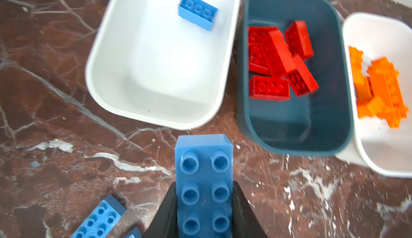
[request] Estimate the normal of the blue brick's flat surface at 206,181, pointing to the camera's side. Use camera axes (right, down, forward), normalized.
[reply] x=0.08, y=0.12, z=-0.99
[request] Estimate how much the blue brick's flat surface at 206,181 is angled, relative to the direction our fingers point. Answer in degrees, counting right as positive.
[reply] 4
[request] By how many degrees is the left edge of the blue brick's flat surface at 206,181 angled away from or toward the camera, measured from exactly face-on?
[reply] toward the camera by 5°
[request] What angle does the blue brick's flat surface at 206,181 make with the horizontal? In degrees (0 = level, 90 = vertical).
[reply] 13°
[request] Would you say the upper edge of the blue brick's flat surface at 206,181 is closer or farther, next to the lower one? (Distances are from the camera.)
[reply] closer
